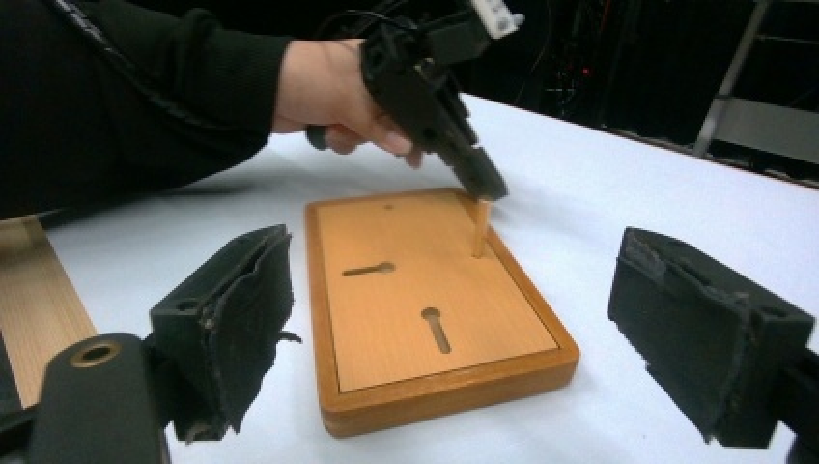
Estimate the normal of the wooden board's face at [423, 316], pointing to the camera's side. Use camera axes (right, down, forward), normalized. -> (-0.01, -0.83, -0.56)
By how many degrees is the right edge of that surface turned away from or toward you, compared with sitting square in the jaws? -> Toward me by 1°.
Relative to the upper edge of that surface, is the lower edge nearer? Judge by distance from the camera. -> Yes.
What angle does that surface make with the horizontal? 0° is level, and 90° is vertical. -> 1°.
